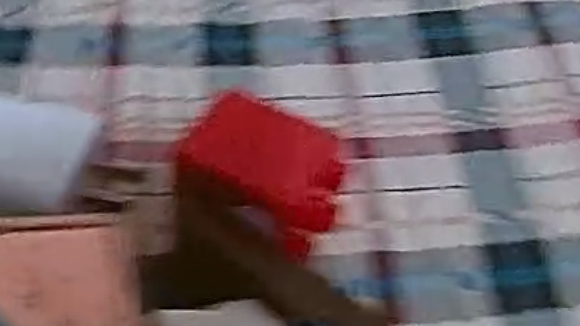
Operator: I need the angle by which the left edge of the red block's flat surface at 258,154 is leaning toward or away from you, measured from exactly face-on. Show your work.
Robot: Normal (right, down, forward): x=0.11, y=-0.67, z=-0.73
Result: Toward by 7°
